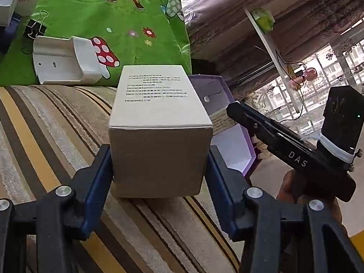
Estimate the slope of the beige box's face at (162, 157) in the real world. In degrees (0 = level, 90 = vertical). 67°
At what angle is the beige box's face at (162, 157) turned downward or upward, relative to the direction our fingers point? Down by 9°
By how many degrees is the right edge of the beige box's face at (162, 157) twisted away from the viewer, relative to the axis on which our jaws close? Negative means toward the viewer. 2
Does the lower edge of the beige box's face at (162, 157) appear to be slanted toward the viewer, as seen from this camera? No
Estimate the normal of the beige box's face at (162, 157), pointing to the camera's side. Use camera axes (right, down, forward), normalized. x=0.15, y=0.59, z=-0.80
